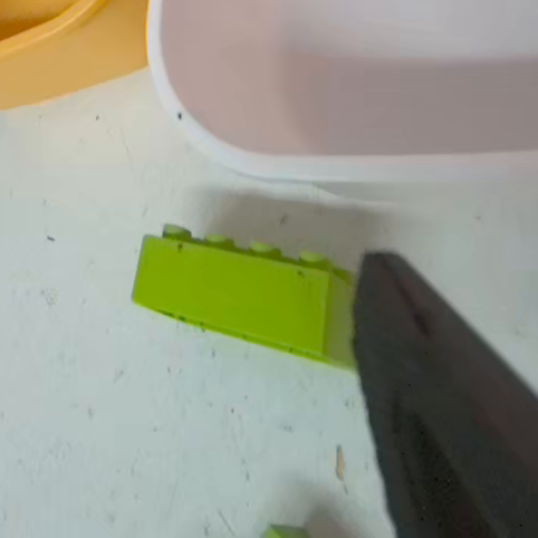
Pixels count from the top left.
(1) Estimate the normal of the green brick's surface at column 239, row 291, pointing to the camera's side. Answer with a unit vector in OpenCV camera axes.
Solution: (-0.45, -0.18, -0.87)
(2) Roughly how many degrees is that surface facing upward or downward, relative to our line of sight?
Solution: 11° up
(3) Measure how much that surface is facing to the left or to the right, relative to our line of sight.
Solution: 29° left
